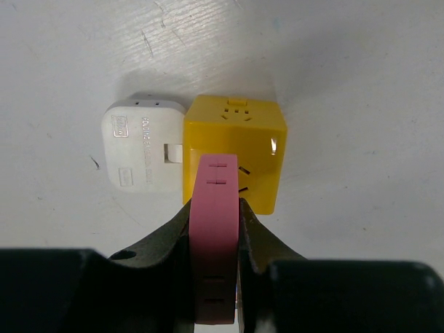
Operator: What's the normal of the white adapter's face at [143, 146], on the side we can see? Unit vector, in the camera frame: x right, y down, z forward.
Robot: (0.03, 0.45, -0.89)
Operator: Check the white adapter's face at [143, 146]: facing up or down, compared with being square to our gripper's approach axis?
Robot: Up.
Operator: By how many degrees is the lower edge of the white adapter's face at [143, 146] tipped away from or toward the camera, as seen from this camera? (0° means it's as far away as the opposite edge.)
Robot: 24 deg away.
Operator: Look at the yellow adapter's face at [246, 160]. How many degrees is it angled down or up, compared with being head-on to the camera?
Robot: 24 deg down.
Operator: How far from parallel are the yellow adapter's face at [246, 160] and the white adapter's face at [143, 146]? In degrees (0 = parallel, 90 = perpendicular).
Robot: 3 deg.
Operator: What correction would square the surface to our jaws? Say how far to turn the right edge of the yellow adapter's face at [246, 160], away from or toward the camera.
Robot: Turn it 1 deg toward the camera.
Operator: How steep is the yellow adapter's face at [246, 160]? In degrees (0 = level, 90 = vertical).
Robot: 3 deg.
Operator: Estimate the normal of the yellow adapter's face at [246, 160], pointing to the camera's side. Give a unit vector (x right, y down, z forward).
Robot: (-0.03, 0.43, -0.90)
